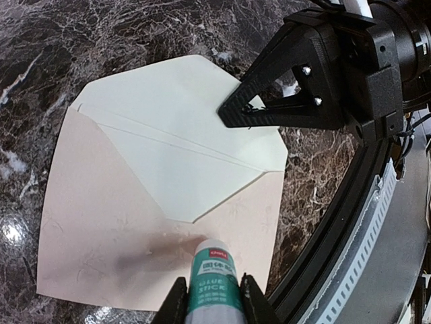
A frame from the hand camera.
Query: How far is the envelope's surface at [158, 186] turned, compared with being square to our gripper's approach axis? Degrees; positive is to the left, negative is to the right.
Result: -30
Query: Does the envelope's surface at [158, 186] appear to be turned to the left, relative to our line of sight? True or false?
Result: False.
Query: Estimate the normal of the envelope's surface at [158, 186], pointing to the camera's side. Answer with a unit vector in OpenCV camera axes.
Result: [0.46, -0.10, -0.88]
